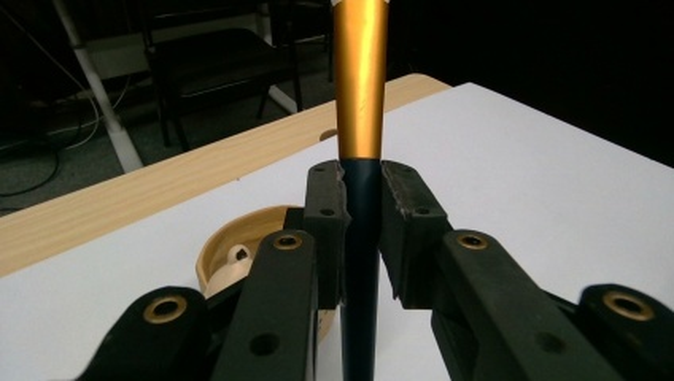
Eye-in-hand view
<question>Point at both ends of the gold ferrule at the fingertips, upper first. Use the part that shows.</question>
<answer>(363, 0) and (357, 158)</answer>
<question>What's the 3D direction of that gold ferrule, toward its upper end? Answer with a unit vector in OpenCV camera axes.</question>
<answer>x=0.04, y=-0.99, z=-0.09</answer>
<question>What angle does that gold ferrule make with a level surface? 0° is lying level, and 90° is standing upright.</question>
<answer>52°.</answer>
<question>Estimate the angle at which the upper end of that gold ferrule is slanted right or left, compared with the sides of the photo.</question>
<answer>Right by 2°.</answer>
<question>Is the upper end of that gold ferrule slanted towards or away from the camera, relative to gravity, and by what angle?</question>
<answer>Away from the camera by 37°.</answer>
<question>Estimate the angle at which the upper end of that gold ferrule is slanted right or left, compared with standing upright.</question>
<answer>Left by 4°.</answer>
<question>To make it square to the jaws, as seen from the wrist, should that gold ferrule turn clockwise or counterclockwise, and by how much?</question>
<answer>Turn it counterclockwise by 2°.</answer>
